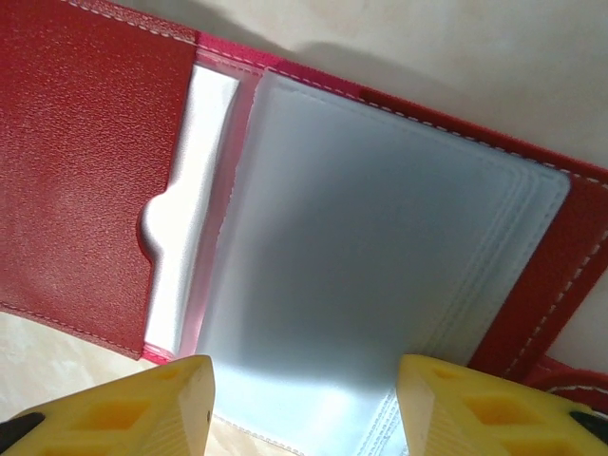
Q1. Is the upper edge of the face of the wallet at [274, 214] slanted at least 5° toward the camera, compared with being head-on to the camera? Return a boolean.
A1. true

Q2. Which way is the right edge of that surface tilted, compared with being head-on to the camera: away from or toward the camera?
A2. toward

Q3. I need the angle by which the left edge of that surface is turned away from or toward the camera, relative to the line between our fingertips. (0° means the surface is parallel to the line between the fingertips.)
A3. 19° away

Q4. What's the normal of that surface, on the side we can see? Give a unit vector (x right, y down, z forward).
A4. [-0.32, 0.24, -0.91]

